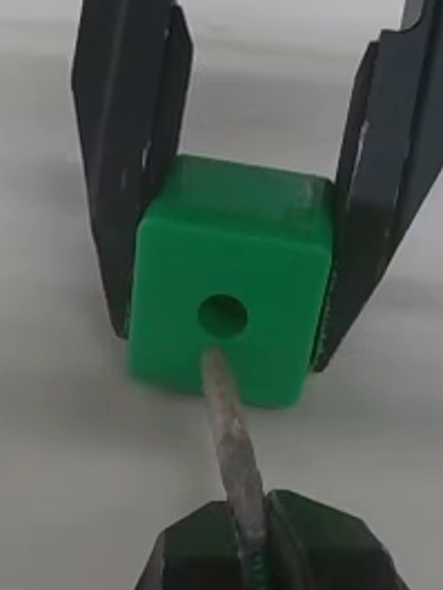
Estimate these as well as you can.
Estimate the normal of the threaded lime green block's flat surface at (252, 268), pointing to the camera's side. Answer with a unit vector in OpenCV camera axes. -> x=-0.13, y=0.43, z=-0.89
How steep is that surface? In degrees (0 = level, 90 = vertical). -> 84 degrees
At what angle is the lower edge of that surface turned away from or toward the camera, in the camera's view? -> away by 24 degrees
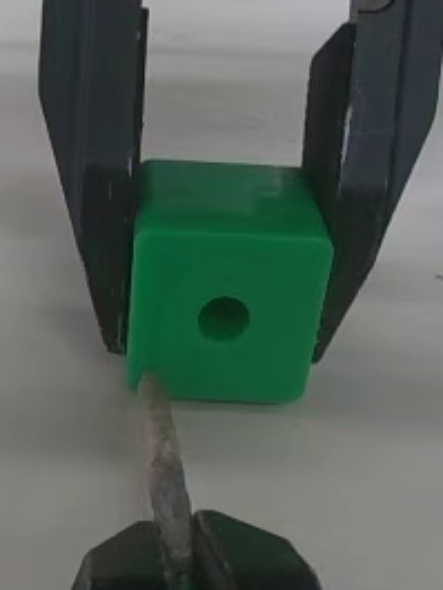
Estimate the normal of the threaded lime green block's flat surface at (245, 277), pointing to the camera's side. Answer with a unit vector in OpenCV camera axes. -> x=0.03, y=0.46, z=-0.89
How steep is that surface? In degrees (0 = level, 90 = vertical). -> 86 degrees
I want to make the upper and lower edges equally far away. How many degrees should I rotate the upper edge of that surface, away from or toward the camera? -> turn it away from the camera by 26 degrees
